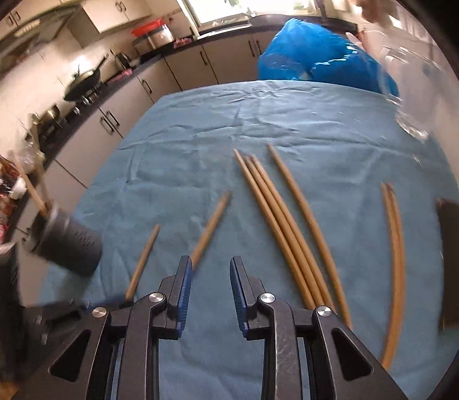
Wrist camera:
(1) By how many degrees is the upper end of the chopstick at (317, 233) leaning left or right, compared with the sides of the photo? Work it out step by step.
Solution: Ends: upper (268, 144); lower (349, 329)
Result: Left by 24°.
